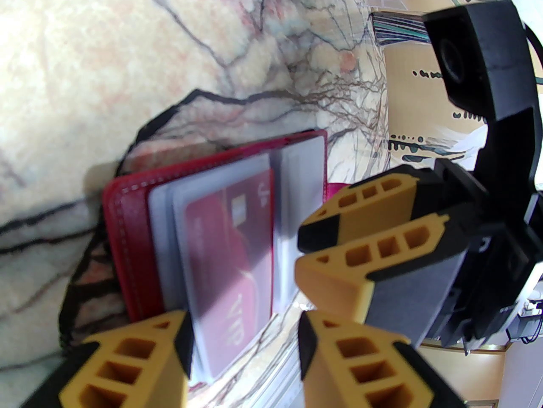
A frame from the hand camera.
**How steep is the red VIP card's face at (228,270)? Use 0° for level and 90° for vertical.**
2°

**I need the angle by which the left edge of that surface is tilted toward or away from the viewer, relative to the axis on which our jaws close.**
50° toward the viewer

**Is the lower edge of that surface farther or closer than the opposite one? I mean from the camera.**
Farther

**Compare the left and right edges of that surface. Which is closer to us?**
The left edge

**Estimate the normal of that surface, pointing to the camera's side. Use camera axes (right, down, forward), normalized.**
[0.85, 0.18, -0.50]

